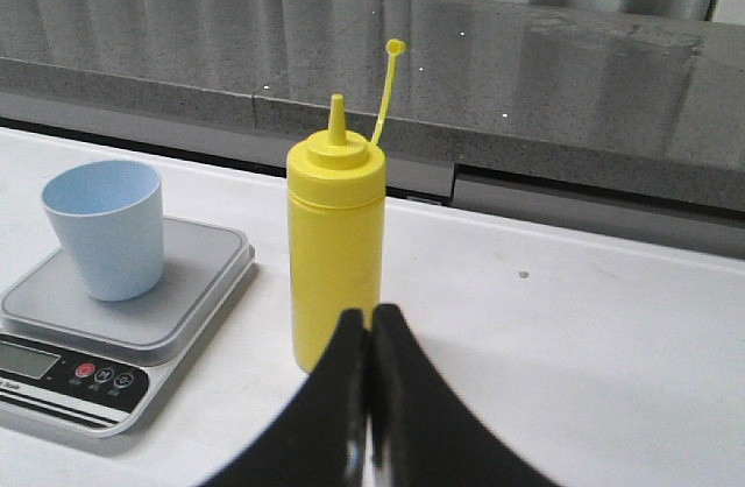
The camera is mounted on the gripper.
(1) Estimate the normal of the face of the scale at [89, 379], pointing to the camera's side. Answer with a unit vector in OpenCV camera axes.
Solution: (0.01, -0.77, -0.64)
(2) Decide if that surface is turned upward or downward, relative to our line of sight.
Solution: up
